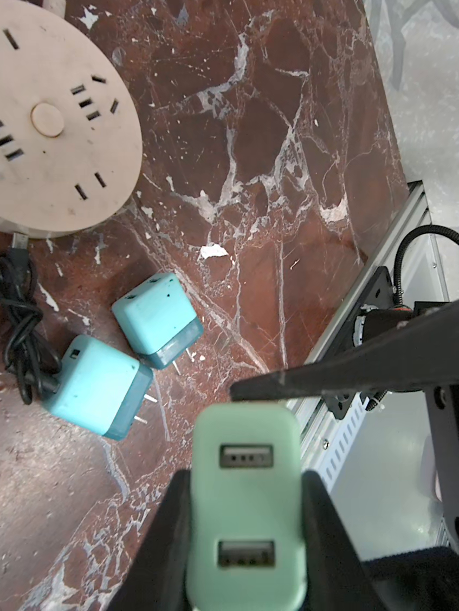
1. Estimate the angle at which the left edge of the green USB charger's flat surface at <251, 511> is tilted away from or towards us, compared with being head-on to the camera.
3 degrees away
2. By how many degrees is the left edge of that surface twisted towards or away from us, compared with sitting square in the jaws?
3 degrees away
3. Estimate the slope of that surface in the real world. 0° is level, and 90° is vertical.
52 degrees
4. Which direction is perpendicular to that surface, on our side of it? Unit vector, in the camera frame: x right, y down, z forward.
[-0.10, -0.32, -0.94]
